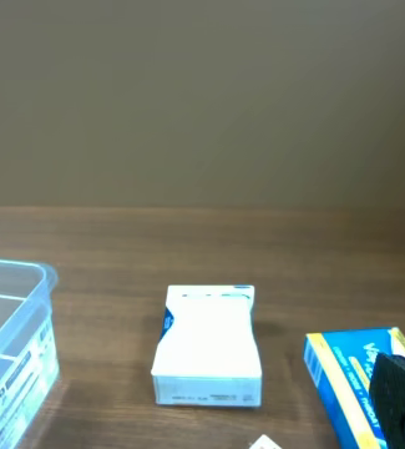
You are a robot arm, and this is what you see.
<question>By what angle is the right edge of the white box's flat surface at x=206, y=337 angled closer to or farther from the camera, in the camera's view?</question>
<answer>closer to the camera by 3°</answer>
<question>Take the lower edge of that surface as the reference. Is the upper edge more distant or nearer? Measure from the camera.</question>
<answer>more distant</answer>
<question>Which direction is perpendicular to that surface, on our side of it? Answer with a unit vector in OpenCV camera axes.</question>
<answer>[-0.04, -0.88, -0.48]</answer>
